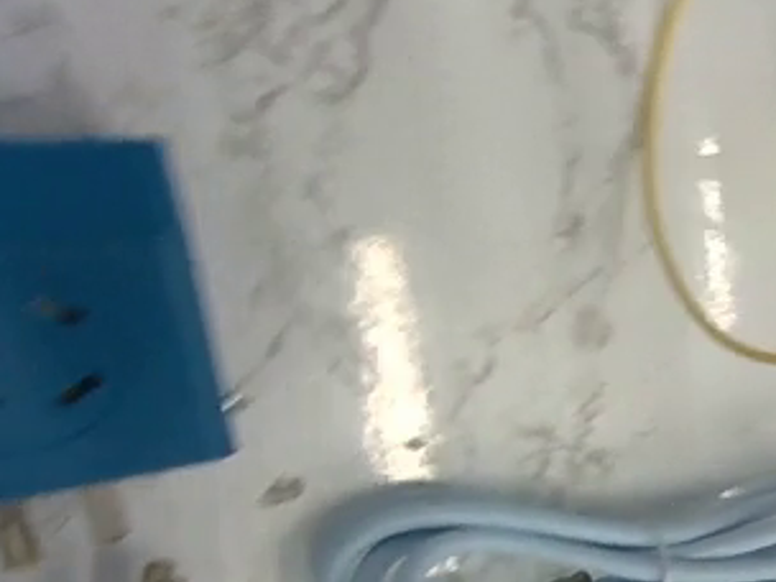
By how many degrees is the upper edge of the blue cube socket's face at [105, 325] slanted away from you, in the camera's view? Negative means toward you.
-5
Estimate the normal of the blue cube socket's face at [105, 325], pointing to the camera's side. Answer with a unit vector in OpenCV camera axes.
[0.31, 0.06, -0.95]
